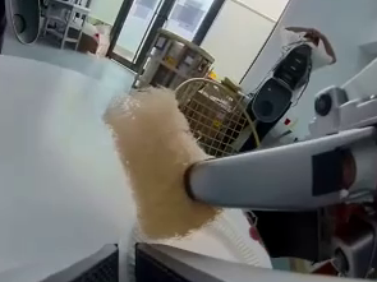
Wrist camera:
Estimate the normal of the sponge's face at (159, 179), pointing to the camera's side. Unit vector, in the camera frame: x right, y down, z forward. x=0.10, y=-0.10, z=-0.99
